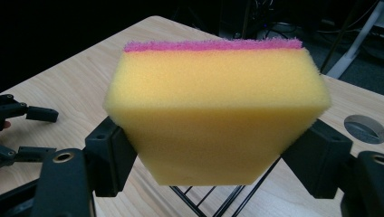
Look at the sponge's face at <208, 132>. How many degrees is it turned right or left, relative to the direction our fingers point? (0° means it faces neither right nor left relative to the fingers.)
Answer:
Left by 2°
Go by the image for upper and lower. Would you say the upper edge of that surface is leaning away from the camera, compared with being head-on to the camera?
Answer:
No
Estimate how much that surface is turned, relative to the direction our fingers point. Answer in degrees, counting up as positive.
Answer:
-38
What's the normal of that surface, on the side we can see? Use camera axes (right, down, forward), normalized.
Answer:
x=-0.03, y=0.83, z=-0.56
